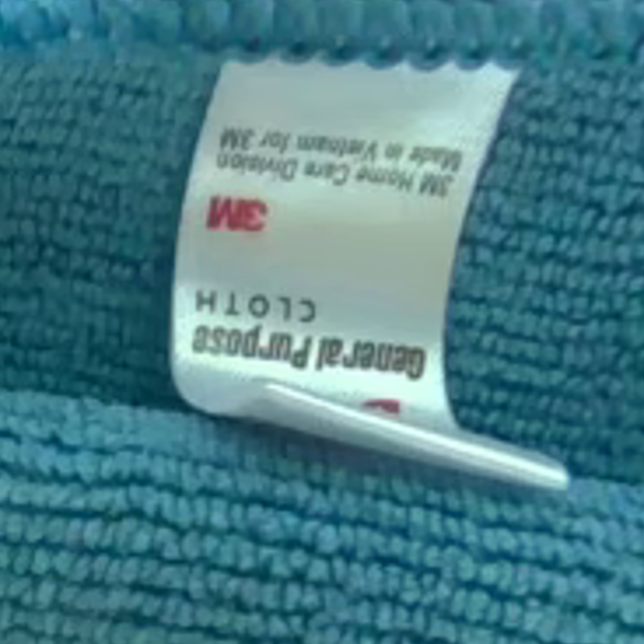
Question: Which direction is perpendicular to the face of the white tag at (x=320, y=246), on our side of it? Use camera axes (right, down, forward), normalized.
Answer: [0.28, -0.08, -0.96]

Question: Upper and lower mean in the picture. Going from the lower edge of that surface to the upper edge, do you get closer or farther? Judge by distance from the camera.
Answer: farther

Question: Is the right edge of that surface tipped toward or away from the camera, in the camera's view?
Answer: away from the camera

